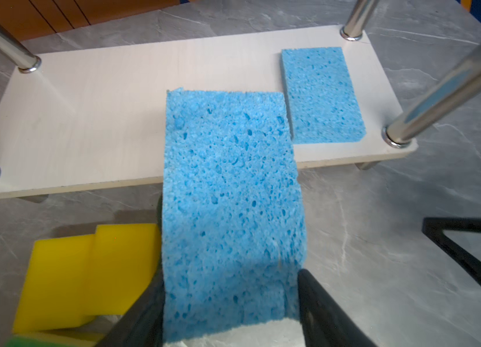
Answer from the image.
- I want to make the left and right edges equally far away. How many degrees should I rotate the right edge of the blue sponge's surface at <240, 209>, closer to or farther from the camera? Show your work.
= Normal (right, down, forward): (0.11, -0.34, -0.93)
Result: turn it 7 deg closer to the camera
